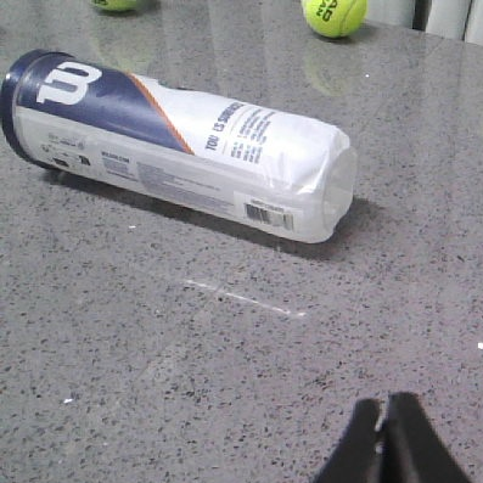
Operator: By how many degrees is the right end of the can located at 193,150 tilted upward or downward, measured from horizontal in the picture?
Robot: down by 18 degrees
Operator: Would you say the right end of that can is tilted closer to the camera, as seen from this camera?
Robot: yep
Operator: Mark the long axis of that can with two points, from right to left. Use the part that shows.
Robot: 351,201 and 0,88
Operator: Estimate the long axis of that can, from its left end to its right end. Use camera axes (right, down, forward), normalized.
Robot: (0.87, 0.30, -0.39)
